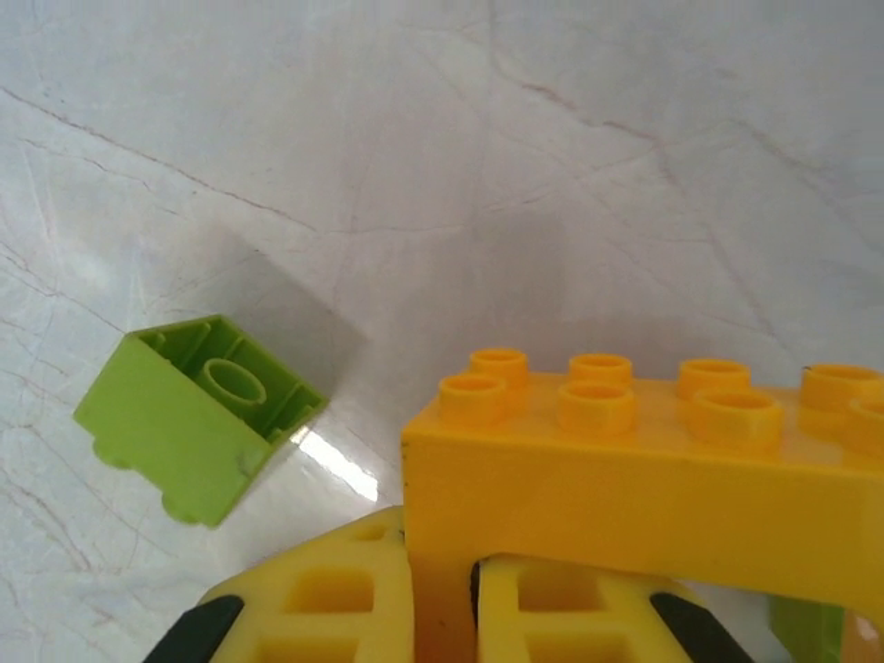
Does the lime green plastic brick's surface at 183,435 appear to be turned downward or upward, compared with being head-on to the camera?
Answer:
downward
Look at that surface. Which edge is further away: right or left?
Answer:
the left edge
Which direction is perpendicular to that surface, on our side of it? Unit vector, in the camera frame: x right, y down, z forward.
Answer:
[-0.08, 0.11, -0.99]
